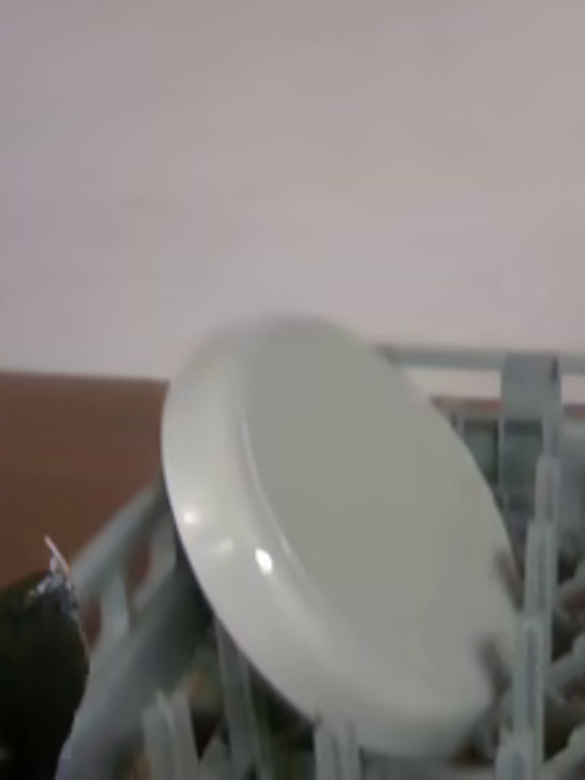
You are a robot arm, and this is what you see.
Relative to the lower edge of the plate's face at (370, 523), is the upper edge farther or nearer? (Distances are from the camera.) farther
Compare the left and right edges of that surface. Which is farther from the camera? the right edge
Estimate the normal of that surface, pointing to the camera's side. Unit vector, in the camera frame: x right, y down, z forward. x=0.70, y=-0.48, z=-0.53
